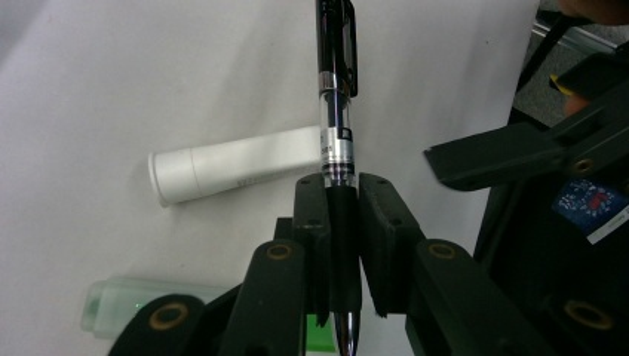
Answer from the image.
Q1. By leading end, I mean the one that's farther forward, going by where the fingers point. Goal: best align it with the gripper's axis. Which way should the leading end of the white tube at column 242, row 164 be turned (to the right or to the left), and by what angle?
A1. Turn it to the left by 73°

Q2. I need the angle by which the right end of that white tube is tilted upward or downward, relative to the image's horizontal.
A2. Upward by 12°

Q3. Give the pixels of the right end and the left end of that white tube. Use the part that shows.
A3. column 323, row 147 and column 152, row 182

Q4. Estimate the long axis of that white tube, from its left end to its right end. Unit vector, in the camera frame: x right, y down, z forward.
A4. [0.95, -0.22, 0.24]

